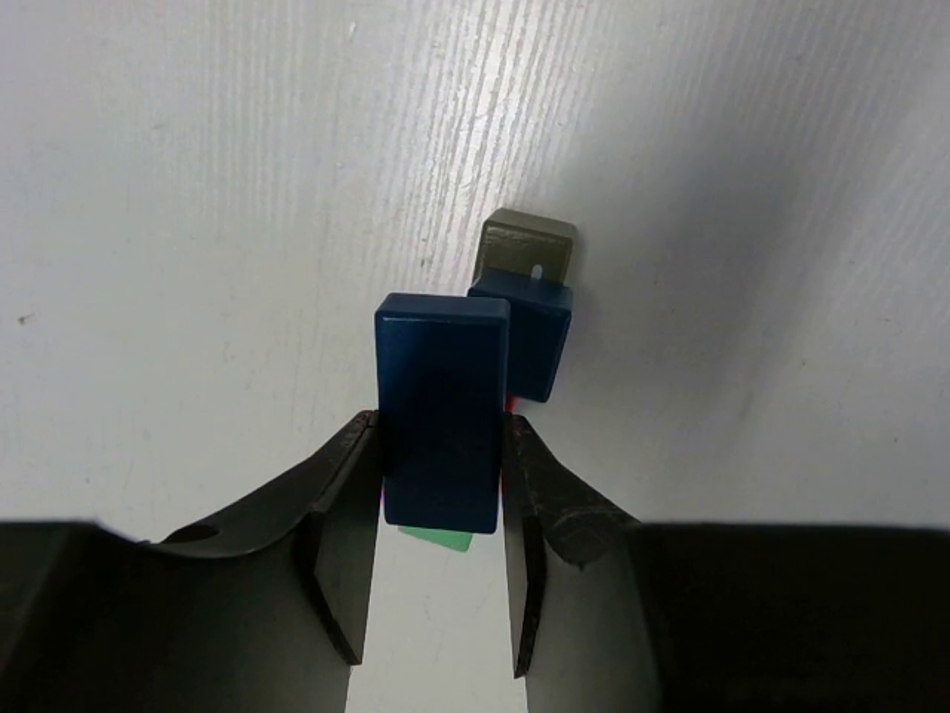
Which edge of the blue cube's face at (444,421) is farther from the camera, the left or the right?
The left edge
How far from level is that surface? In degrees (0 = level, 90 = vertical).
6°
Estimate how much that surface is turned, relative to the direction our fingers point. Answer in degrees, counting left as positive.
6
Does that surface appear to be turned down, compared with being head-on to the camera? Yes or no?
Yes
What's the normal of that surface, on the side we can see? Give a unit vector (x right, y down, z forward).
[-0.09, 0.41, -0.91]
